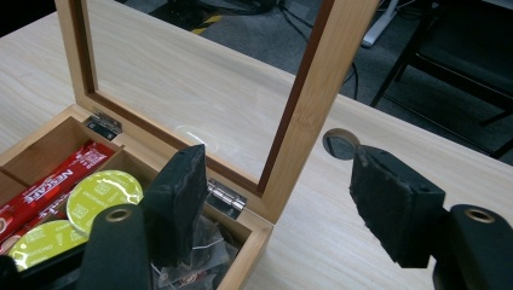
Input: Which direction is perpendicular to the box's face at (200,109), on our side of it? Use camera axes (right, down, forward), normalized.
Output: x=-0.37, y=0.23, z=-0.90
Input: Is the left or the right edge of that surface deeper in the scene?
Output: left
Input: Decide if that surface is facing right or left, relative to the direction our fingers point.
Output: left
